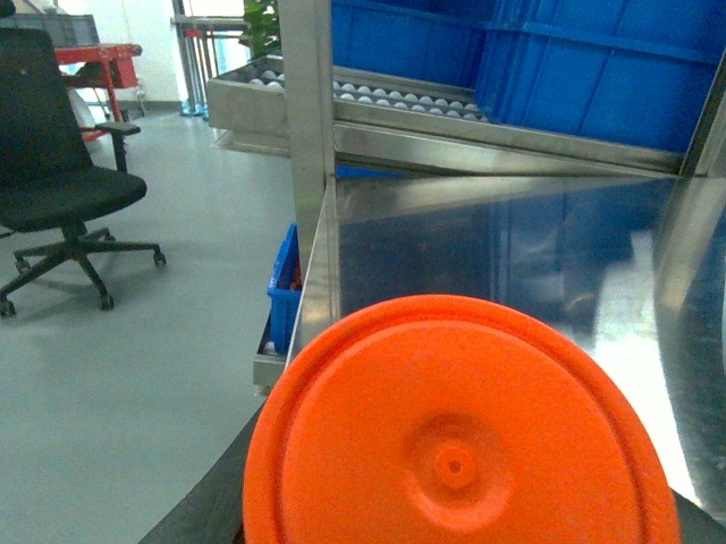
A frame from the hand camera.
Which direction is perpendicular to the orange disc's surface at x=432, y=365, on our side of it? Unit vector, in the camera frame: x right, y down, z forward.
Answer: (-0.08, -0.15, -0.99)
